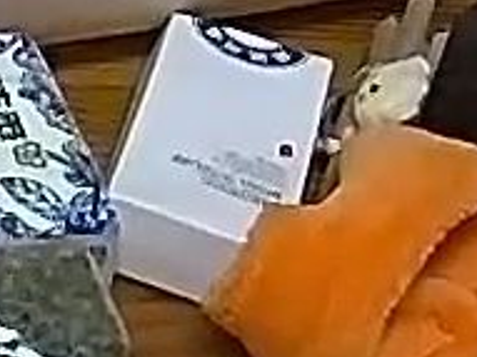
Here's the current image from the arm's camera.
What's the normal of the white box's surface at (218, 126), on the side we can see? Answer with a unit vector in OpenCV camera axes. [0.25, -0.77, -0.59]
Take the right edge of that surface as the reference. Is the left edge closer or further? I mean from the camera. closer
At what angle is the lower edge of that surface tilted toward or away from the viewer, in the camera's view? 54° toward
